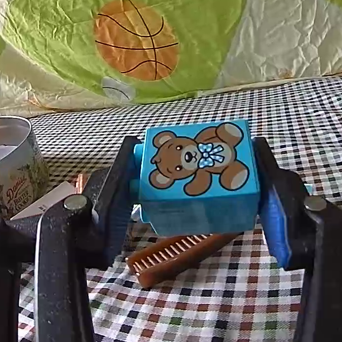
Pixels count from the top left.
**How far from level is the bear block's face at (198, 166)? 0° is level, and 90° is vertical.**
27 degrees

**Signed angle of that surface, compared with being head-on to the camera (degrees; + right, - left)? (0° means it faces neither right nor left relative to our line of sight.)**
-6

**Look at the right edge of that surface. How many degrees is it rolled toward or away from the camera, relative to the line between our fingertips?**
6 degrees toward the camera

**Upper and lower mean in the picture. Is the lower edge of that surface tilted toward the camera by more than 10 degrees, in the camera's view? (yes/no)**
yes

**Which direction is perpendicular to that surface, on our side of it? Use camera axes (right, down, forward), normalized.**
[-0.15, -0.54, -0.83]

